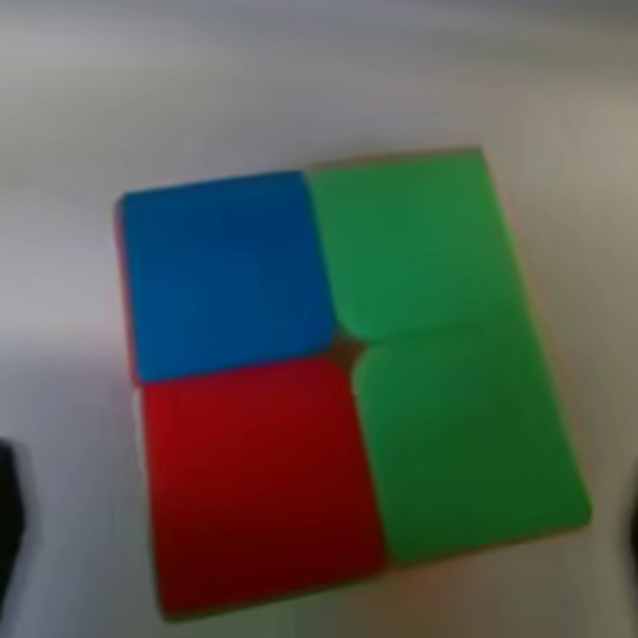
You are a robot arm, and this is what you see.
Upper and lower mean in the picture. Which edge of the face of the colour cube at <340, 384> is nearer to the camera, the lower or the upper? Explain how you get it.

Normal (right, down, forward): (0.10, -0.28, -0.96)
Result: the lower edge

